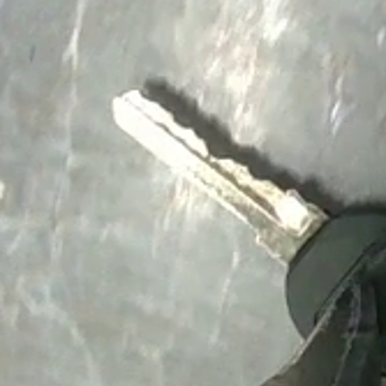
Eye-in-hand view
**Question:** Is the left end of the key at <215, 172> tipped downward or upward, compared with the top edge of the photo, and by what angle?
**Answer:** 35 degrees up

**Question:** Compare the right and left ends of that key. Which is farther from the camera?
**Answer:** Left

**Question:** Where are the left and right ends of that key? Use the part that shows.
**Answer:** <113, 101> and <311, 240>

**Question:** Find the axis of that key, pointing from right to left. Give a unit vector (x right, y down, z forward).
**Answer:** (-0.79, -0.58, 0.18)

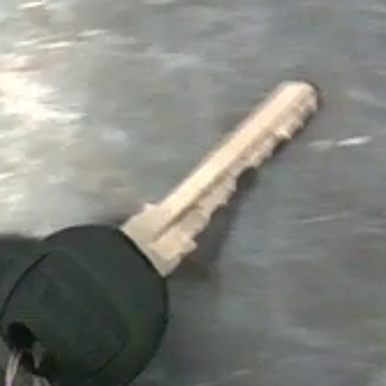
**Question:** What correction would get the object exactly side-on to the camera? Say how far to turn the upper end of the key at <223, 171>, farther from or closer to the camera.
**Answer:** Turn it 8 degrees farther from the camera

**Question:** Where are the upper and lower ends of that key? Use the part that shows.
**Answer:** <309, 82> and <142, 256>

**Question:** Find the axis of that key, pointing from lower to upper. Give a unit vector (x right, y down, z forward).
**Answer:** (0.68, -0.71, -0.18)

